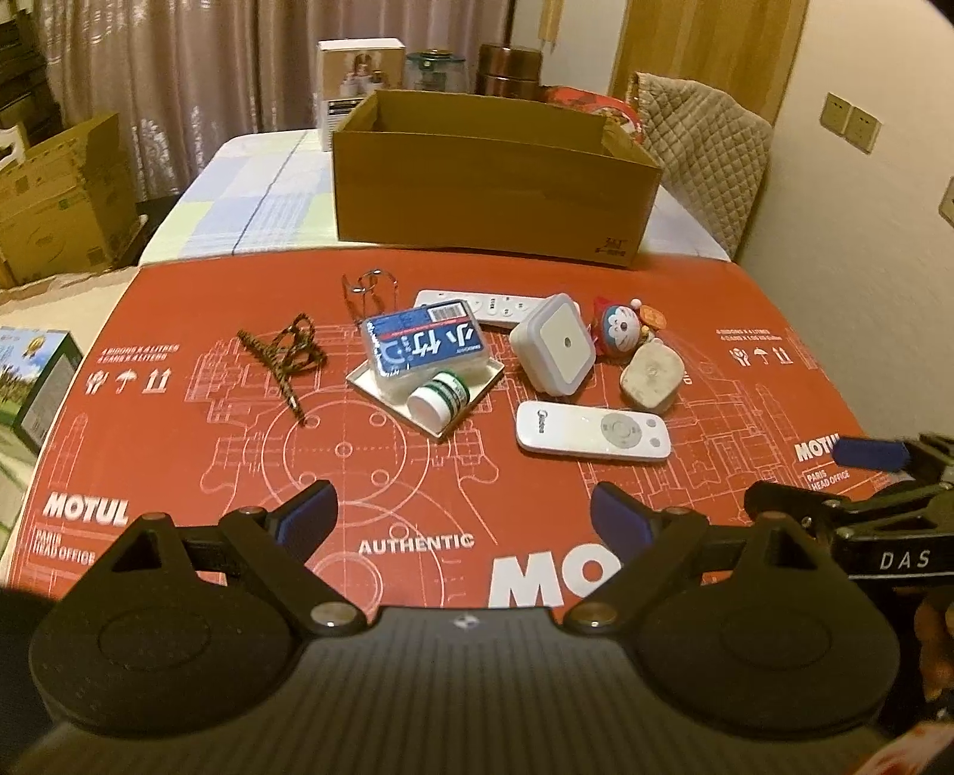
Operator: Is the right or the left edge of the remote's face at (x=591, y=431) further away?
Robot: right
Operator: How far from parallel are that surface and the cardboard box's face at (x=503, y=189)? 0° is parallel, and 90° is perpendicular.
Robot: 88 degrees
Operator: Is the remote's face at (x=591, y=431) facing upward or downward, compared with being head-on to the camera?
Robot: up
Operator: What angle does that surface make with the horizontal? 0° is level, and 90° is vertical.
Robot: 4 degrees
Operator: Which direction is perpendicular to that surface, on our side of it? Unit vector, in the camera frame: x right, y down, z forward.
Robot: x=0.09, y=-0.61, z=-0.79
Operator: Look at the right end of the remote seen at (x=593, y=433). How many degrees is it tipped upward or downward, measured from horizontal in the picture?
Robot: 4 degrees down
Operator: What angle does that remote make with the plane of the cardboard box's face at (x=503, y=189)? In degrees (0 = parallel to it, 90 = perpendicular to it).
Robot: 4 degrees
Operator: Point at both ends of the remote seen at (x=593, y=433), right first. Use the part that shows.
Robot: (x=672, y=438) and (x=515, y=426)
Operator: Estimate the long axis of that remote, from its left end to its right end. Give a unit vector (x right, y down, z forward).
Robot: x=0.99, y=0.10, z=0.03
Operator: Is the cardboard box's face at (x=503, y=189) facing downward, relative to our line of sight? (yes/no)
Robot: yes
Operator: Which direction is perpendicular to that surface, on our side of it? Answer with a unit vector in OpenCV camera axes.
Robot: x=0.01, y=0.77, z=-0.64
